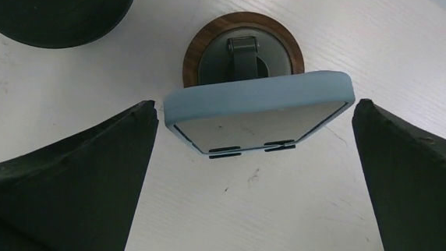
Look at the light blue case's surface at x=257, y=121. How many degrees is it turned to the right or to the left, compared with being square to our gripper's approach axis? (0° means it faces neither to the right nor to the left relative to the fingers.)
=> to the right by 8 degrees
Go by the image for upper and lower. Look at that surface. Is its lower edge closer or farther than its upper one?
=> farther
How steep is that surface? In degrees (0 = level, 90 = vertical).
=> 61 degrees
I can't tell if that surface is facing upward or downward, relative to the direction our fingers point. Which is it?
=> downward
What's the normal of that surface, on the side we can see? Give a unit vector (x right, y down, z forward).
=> (0.11, 0.98, -0.17)
